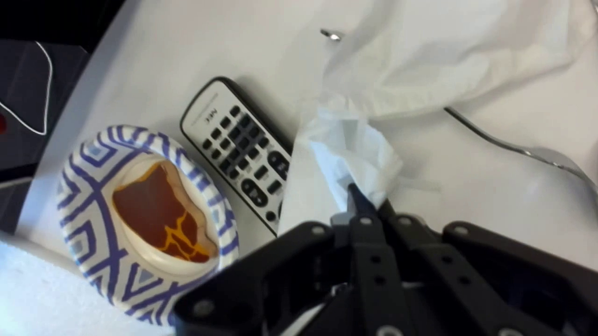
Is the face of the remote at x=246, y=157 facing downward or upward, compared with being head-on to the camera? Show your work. Normal (right, down, forward): x=-0.31, y=0.22, z=-0.92
Result: downward
